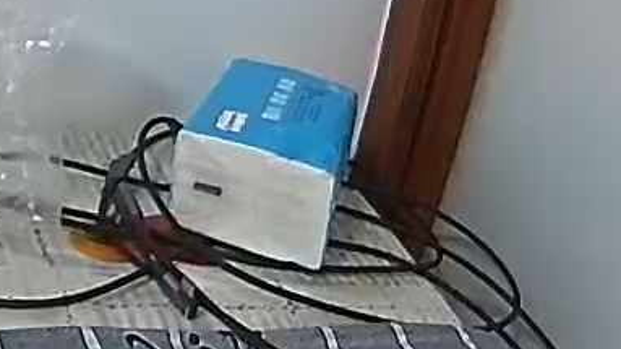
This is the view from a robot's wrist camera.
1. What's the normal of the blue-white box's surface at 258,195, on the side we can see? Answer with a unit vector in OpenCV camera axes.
[-0.11, 0.29, -0.95]
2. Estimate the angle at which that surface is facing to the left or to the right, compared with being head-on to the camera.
left by 10 deg
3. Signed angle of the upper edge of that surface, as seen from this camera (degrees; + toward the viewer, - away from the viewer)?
18
